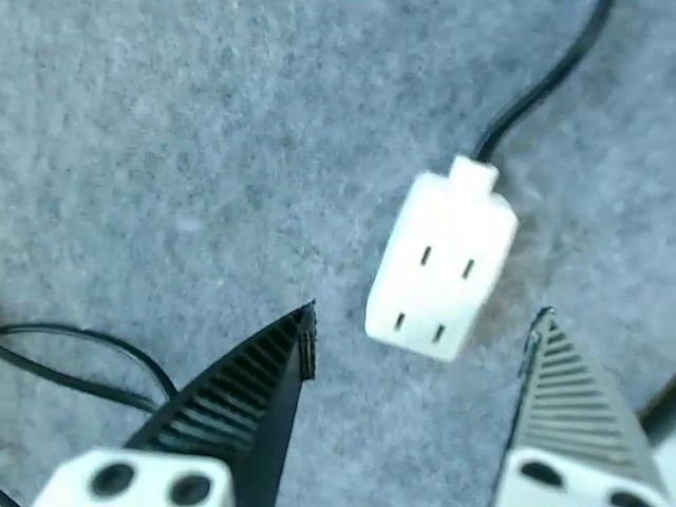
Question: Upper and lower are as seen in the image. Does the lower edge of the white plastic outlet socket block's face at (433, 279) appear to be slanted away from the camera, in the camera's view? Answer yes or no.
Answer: yes

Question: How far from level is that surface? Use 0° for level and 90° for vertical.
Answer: 4 degrees

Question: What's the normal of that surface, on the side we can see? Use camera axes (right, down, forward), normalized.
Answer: x=-0.19, y=0.33, z=-0.93

